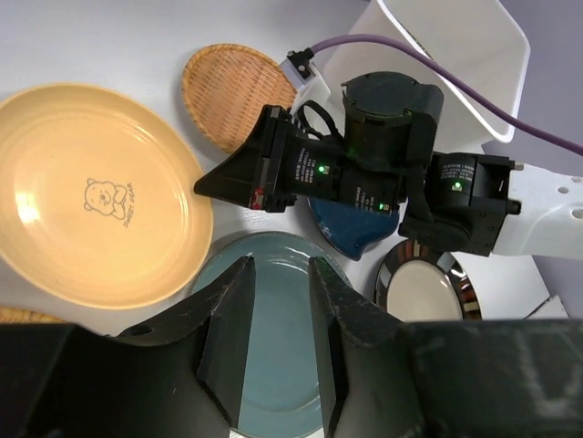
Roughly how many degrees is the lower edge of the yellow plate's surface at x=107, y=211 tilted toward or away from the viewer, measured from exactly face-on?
19° toward
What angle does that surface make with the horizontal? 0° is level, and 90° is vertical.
1°
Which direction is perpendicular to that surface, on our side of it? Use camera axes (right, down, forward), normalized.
(0.50, -0.31, -0.81)
